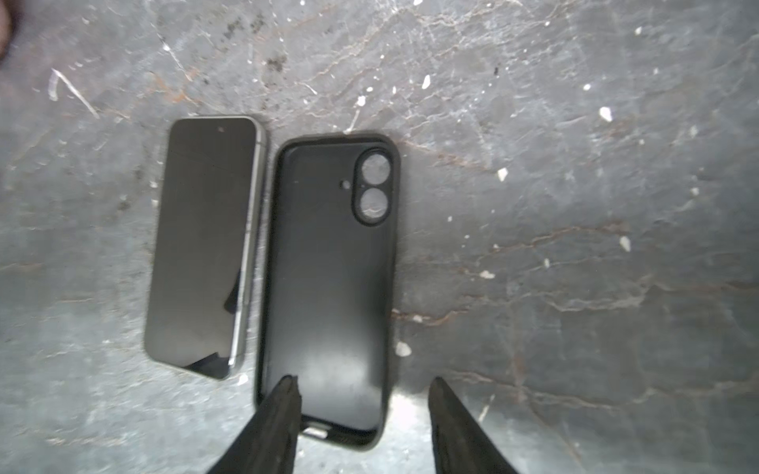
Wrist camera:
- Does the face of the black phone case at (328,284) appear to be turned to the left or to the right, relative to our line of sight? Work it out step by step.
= Normal (right, down, forward): [-0.18, -0.07, -0.98]
Result: Left.
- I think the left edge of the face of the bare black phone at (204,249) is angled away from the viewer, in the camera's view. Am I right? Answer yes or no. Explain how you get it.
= Normal (right, down, forward): [-0.17, -0.07, -0.98]
Result: Yes.
